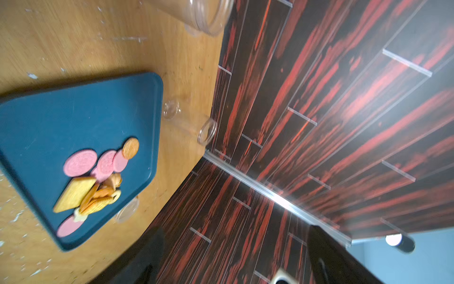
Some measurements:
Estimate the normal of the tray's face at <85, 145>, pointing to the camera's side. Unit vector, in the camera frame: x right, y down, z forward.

(0.87, 0.48, -0.14)

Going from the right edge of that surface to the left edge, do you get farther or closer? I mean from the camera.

Closer

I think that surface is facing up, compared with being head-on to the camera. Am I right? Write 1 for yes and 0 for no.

0

